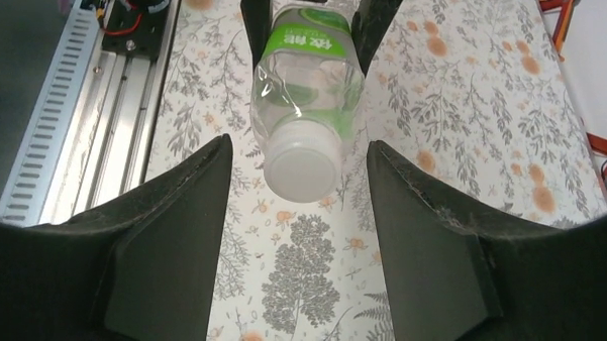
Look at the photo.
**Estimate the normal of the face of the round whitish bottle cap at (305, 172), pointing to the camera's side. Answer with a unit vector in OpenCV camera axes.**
[0.05, 0.59, -0.81]

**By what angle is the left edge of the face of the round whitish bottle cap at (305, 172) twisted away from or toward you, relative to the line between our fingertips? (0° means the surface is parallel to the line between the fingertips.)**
Toward me by 3°.

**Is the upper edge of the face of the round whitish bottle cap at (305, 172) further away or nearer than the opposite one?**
Nearer.

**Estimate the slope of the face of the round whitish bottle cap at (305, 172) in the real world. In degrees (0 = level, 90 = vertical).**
55°.

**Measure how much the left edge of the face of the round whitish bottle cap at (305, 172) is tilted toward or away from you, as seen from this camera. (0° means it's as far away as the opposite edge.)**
Toward me by 4°.

